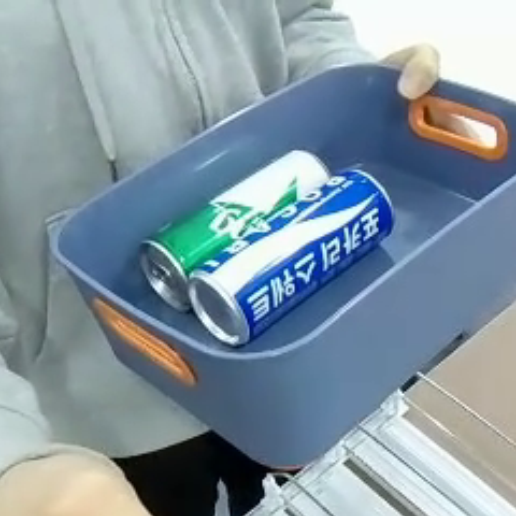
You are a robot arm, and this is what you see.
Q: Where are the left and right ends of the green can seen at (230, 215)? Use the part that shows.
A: (143, 276) and (318, 157)
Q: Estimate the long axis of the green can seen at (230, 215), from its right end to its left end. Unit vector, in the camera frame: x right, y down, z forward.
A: [-0.73, 0.53, -0.44]
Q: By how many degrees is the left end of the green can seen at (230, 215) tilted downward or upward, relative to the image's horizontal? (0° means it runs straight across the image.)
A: down by 34 degrees
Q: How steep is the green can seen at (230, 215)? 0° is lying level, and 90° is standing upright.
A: 1 degree
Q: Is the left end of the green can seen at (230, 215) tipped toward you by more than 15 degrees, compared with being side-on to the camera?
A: yep
